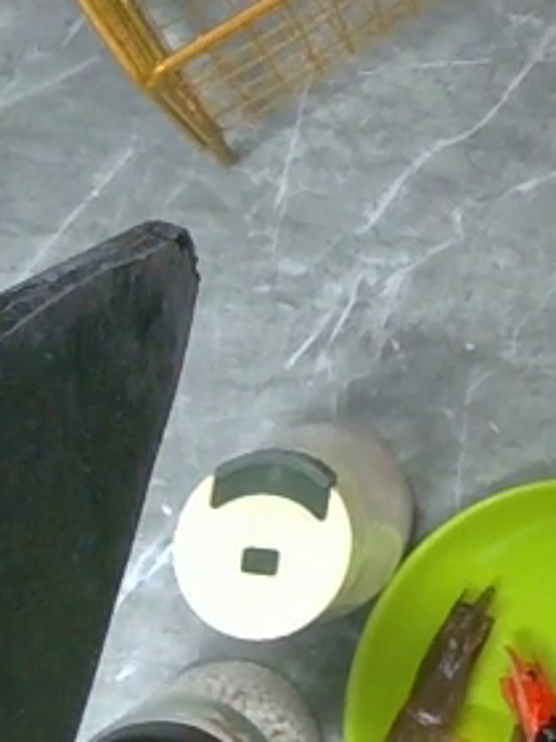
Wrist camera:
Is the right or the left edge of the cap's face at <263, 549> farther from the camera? The left edge
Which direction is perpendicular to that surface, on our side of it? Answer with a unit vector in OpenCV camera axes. (-0.18, -0.09, -0.98)
